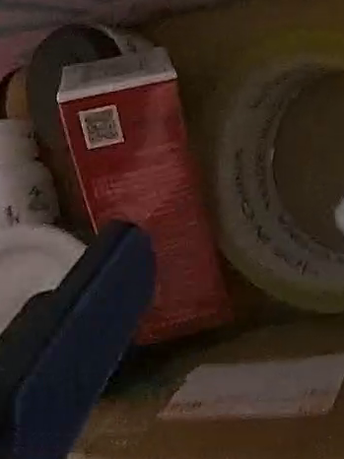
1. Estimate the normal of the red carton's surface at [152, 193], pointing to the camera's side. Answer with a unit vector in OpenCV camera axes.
(-0.02, 0.30, -0.95)
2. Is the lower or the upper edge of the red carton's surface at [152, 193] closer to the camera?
the upper edge
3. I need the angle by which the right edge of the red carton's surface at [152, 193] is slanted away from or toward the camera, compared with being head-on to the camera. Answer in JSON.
{"direction": "toward", "degrees": 3}
